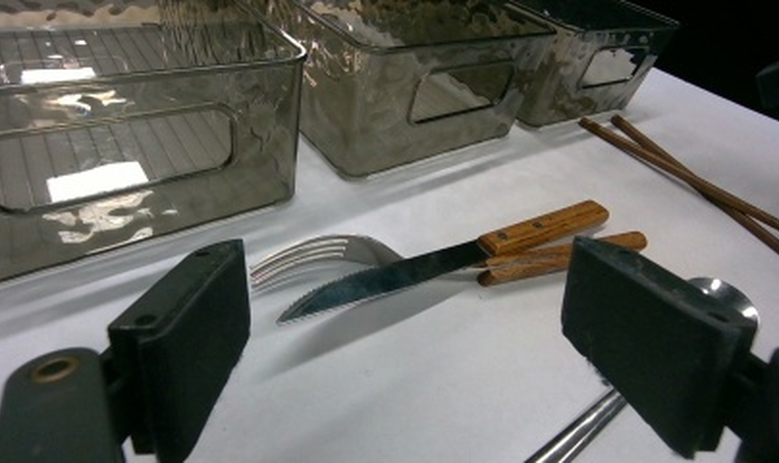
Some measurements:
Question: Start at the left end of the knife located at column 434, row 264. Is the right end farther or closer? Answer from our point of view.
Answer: farther

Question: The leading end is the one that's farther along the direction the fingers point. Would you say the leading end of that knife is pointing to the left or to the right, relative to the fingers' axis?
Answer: to the right

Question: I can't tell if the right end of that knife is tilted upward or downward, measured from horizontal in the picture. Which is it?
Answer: upward

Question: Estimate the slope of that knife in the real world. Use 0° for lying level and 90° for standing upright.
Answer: 2 degrees

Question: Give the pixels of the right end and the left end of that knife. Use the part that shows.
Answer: column 606, row 209 and column 275, row 313

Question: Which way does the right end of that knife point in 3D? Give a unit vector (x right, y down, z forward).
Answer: [0.83, -0.21, 0.51]

